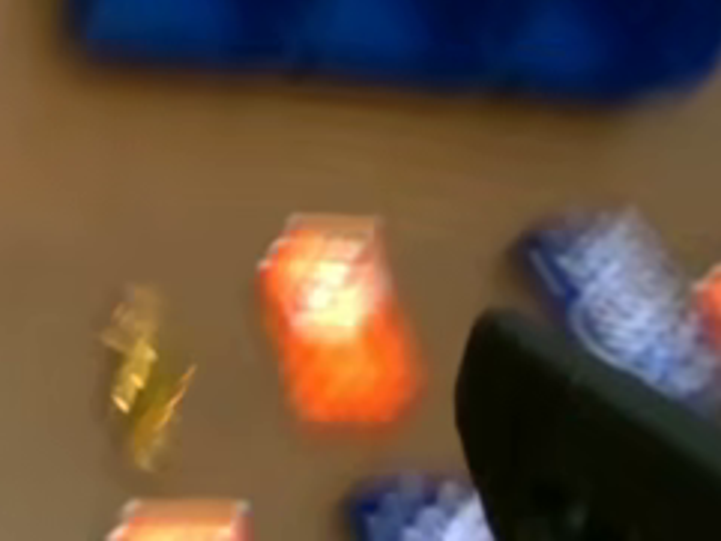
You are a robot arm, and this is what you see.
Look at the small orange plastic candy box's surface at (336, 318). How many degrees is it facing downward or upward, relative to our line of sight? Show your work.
Normal (right, down, forward): (0.42, -0.55, -0.72)
Result: 34 degrees up.
